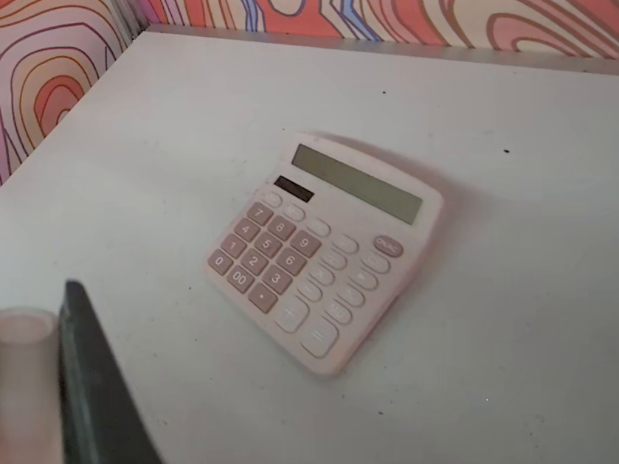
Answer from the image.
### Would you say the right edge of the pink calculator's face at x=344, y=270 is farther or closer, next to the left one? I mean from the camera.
closer

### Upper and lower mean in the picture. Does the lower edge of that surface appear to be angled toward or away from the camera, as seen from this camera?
toward the camera

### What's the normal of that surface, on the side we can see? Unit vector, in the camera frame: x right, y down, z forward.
x=-0.27, y=-0.50, z=-0.82

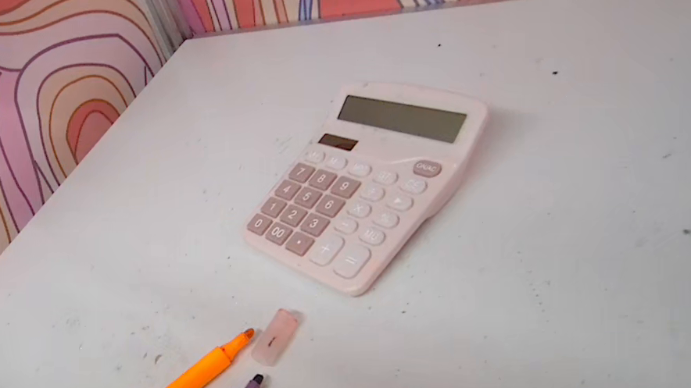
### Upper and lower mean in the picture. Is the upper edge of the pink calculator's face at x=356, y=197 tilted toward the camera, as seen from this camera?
nope

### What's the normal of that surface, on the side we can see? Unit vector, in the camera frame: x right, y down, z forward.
x=-0.31, y=-0.63, z=-0.71

